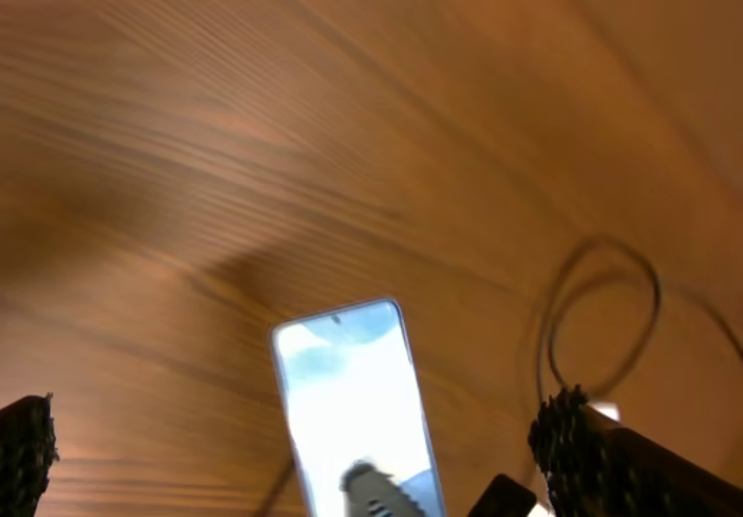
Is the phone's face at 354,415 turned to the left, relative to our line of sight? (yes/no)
no

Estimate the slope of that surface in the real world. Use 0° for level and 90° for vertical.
24°

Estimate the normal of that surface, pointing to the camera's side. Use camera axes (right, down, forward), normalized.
x=0.25, y=0.01, z=-0.97

